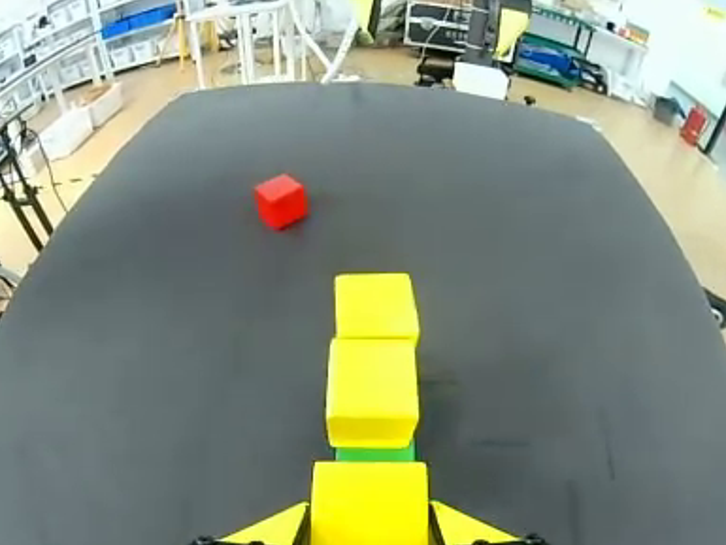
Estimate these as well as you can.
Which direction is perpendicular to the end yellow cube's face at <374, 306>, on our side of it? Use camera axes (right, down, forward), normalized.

[0.01, -0.68, -0.73]

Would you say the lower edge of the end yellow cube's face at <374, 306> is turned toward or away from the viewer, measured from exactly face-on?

Toward

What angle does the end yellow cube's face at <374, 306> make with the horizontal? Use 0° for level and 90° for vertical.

1°

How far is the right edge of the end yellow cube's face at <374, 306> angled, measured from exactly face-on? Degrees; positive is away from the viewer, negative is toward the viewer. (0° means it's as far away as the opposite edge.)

2

